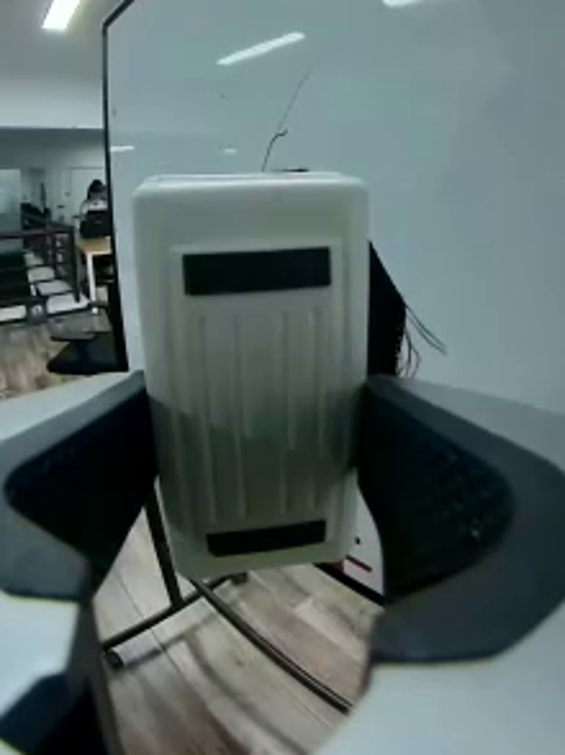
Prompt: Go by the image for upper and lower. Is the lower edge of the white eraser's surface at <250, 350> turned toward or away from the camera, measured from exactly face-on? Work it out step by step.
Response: Normal (right, down, forward): x=0.17, y=0.47, z=-0.86
Result: away from the camera

